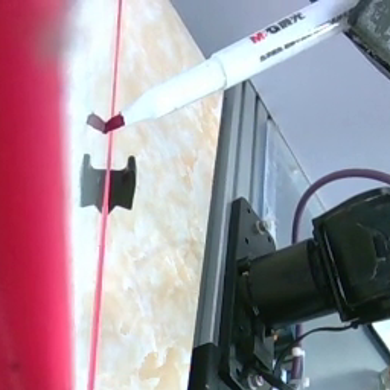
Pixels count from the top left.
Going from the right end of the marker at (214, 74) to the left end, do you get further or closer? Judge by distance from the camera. Closer
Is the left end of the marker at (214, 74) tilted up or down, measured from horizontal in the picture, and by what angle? Down by 25 deg
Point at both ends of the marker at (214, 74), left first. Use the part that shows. (93, 132) and (358, 6)
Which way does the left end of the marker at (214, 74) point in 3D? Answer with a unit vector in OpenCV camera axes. [-0.90, 0.39, -0.19]
